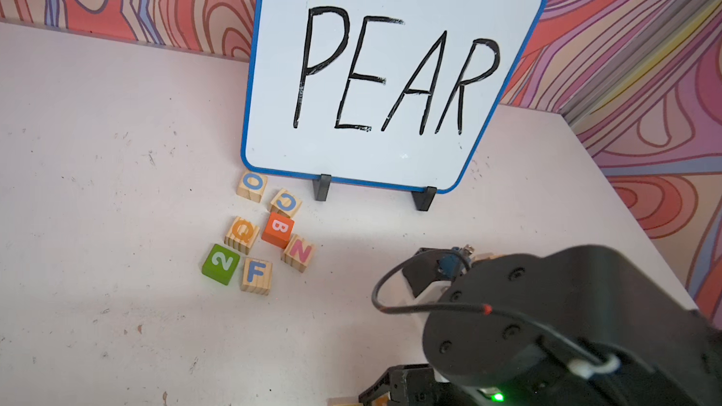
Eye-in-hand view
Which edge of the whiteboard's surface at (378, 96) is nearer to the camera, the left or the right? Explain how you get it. Normal (right, down, forward): (0.37, 0.41, -0.83)
Result: left
